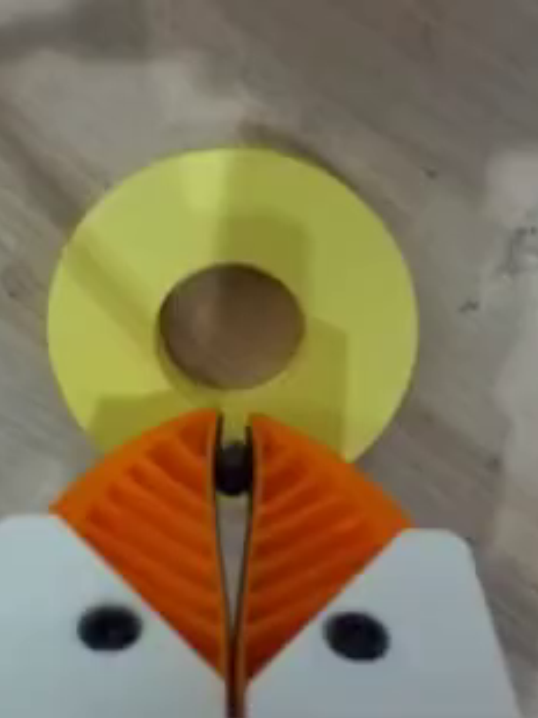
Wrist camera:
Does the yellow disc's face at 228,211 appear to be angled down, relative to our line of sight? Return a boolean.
true
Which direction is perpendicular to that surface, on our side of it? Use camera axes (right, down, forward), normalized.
x=0.04, y=0.31, z=-0.95
